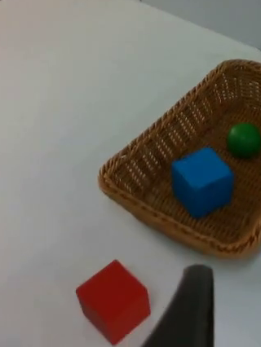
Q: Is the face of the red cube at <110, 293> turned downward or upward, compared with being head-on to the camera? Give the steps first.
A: Normal (right, down, forward): [-0.08, -0.69, -0.72]
Result: upward
